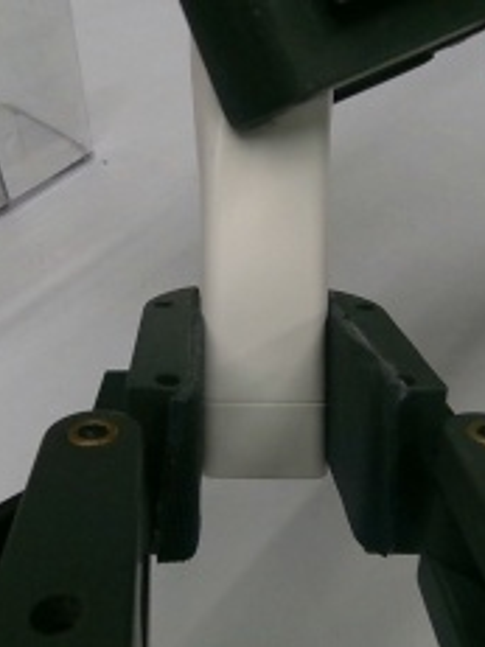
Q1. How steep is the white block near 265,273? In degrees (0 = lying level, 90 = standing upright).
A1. 41°

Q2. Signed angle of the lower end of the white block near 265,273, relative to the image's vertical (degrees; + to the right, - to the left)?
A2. 0

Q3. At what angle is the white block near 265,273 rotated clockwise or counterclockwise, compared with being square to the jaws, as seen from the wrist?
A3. 0°

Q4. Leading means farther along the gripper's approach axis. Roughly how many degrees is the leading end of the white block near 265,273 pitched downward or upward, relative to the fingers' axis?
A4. 75° up

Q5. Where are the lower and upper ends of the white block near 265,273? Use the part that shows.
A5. 266,477 and 264,54

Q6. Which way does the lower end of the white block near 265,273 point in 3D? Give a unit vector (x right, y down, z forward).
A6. (0.01, 1.00, 0.02)

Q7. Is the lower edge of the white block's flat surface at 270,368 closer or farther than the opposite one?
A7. Farther

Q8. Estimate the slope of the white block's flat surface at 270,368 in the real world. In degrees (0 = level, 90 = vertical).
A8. 48°

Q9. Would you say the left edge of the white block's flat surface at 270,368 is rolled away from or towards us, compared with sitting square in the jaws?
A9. Away

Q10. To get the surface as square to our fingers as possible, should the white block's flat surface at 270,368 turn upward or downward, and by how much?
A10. Turn it 10° down

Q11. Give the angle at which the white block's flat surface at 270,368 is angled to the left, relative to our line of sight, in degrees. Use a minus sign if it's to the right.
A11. 7

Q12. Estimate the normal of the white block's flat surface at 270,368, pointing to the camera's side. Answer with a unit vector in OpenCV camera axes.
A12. (-0.16, 0.11, -0.98)

